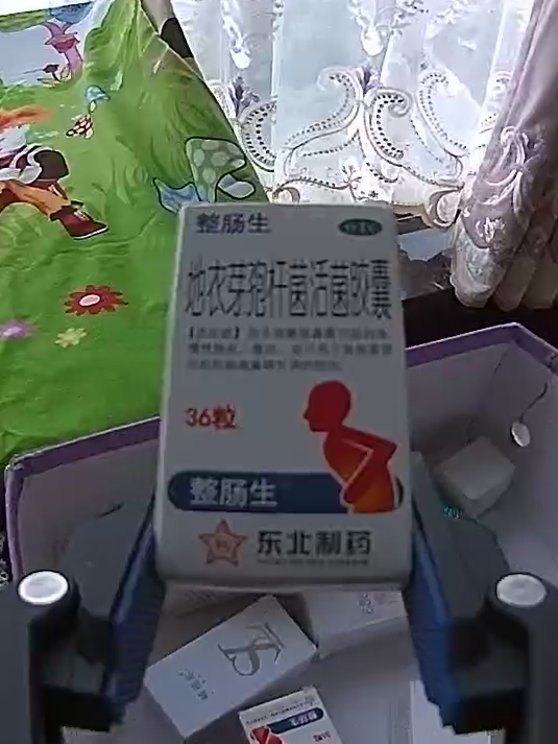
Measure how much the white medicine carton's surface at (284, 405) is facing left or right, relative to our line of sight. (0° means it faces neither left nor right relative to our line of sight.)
left by 2°
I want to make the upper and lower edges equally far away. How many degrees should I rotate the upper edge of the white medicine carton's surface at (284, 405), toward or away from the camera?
turn it toward the camera by 14°
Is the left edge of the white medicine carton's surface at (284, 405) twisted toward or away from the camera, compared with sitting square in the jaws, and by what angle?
away by 2°
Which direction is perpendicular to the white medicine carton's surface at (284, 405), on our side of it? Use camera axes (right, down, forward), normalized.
x=-0.03, y=-0.28, z=-0.96
